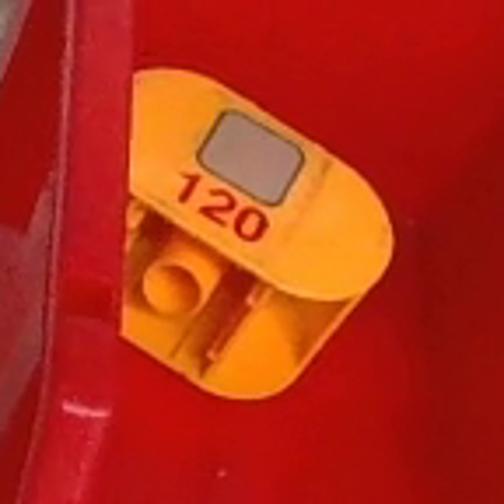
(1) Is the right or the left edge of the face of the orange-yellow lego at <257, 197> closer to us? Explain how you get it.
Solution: Normal (right, down, forward): (0.43, -0.63, -0.65)
Result: the left edge
